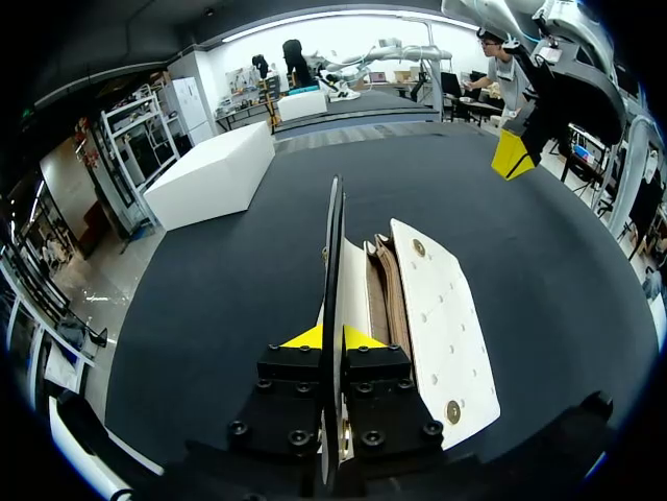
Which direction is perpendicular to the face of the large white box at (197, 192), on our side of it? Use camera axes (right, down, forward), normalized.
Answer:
[0.05, 0.68, -0.73]
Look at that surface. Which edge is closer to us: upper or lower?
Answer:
the upper edge
